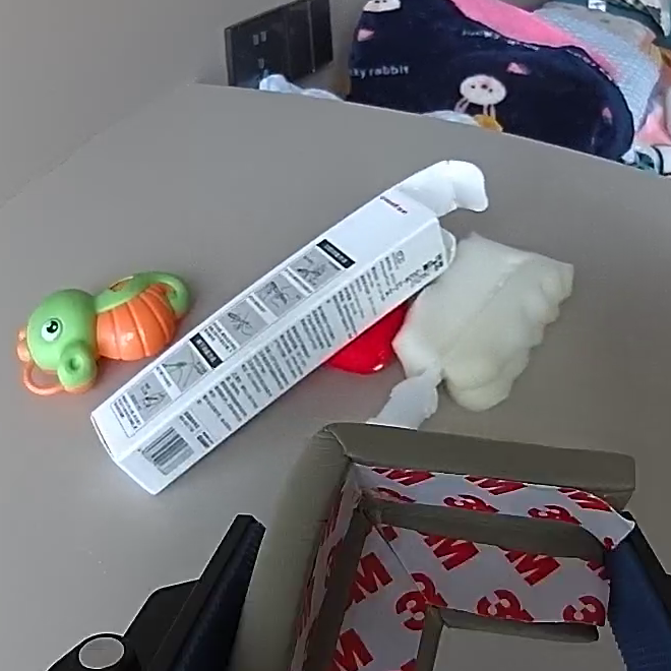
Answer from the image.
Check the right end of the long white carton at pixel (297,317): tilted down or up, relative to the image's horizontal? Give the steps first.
Ends: right (484,176); left (119,467)
Result: Up.
